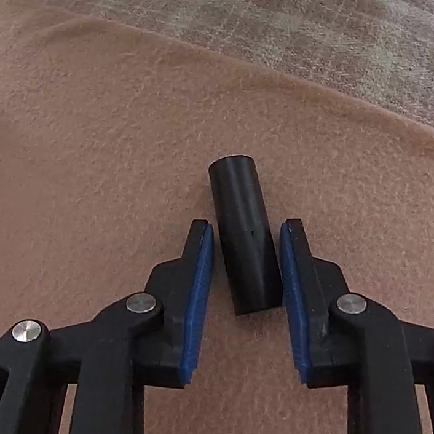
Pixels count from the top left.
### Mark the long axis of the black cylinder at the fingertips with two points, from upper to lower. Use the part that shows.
(x=232, y=155) and (x=259, y=311)

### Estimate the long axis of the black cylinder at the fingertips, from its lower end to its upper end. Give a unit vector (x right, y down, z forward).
(-0.14, -0.97, 0.22)

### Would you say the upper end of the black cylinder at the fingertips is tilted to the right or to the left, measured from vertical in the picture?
To the left.

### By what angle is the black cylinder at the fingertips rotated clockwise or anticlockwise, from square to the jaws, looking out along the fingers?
Anticlockwise by 12 deg.

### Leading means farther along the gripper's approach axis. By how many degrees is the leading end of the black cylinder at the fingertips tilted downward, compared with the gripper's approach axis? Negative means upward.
-51

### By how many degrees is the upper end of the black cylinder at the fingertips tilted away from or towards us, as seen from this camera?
Away from us by 10 deg.

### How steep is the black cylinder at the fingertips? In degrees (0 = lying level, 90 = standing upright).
4 deg.

